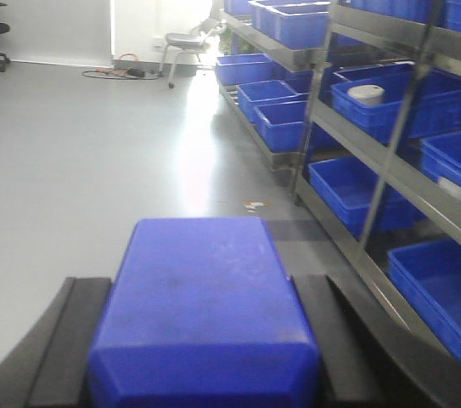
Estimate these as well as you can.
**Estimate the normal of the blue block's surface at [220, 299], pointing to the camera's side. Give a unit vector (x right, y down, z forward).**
[0.03, -0.88, -0.48]

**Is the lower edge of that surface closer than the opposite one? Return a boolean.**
True

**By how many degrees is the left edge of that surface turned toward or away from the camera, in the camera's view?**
2 deg toward.

